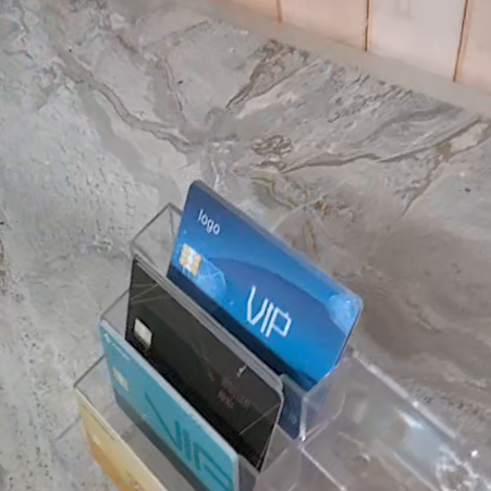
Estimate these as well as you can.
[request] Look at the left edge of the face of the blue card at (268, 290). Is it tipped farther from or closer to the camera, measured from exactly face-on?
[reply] Farther
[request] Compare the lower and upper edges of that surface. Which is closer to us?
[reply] Upper
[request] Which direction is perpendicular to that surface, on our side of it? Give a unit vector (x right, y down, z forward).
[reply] x=-0.69, y=0.08, z=-0.72
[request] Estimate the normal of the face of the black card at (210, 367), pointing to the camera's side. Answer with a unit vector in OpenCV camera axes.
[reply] x=-0.72, y=0.22, z=-0.66
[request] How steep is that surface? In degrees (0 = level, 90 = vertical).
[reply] 62 degrees
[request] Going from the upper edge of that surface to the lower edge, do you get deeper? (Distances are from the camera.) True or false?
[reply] True
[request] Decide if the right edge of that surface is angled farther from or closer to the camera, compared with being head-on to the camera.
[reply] Closer
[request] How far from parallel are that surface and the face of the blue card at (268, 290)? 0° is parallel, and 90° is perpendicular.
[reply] 9 degrees
